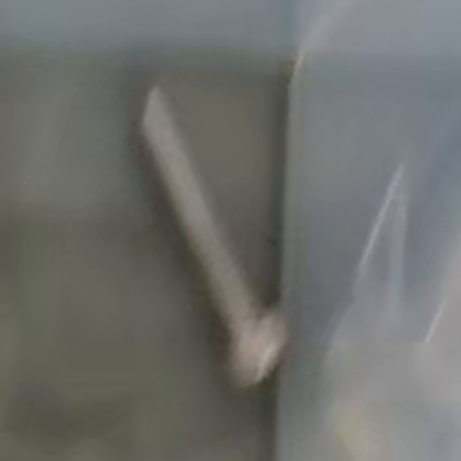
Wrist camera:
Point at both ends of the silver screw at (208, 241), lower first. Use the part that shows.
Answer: (271, 378) and (141, 95)
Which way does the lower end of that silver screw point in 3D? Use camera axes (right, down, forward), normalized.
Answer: x=0.49, y=0.83, z=-0.26
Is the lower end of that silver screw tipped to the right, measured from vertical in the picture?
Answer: Yes.
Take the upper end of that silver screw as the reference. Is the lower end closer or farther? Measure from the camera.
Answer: Closer.
